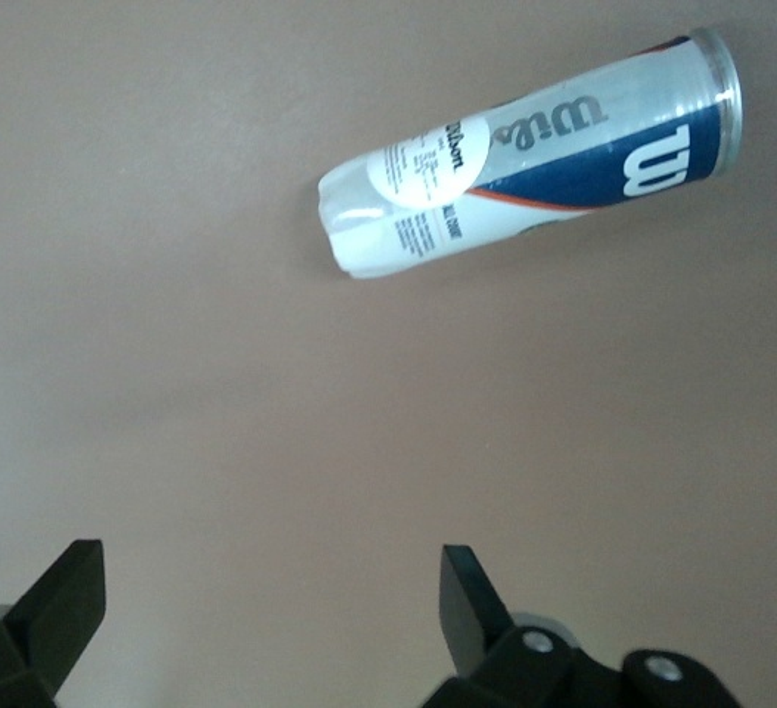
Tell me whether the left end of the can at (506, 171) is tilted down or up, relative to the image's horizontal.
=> Down.
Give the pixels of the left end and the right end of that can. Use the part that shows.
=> (325, 230) and (741, 94)
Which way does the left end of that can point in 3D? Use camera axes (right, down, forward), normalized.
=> (-0.95, 0.24, 0.18)
